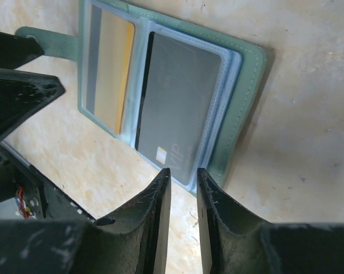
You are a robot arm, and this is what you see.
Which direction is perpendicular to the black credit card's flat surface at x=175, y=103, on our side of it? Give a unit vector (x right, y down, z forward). [-0.65, 0.26, -0.71]
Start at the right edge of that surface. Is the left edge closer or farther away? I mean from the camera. farther away
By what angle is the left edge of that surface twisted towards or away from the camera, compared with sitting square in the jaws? 37 degrees away
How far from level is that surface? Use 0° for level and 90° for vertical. 1 degree
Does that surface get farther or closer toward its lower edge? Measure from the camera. farther
